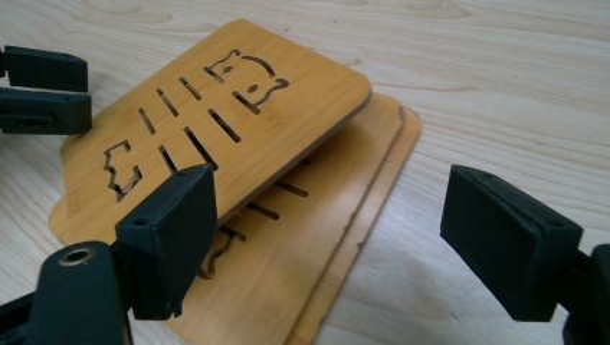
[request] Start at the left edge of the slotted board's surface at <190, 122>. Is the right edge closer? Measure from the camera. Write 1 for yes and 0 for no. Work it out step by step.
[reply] Normal (right, down, forward): x=-0.27, y=-0.51, z=-0.82
Result: 1
